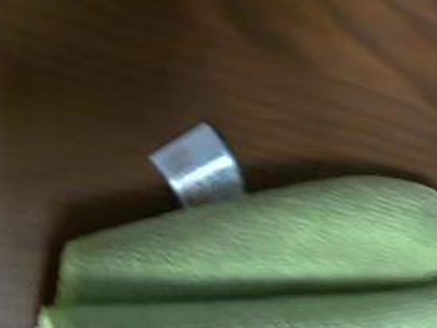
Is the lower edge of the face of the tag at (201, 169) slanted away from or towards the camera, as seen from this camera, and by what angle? 8 degrees away.
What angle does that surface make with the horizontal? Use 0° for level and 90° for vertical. 1 degree.
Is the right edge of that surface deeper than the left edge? Yes.
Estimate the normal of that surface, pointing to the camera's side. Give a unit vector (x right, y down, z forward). [0.44, 0.11, -0.89]
